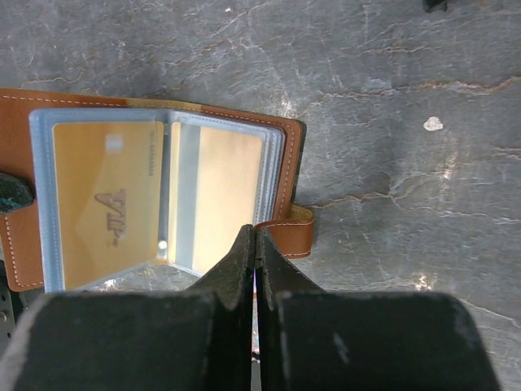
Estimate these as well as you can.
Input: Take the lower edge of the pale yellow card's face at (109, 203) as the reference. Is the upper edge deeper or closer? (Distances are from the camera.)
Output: Closer.
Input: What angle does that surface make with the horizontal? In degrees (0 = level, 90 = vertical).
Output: 78°.
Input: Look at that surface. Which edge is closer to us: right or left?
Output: Left.
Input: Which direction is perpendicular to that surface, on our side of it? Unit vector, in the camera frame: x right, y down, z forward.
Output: (0.82, 0.27, -0.50)
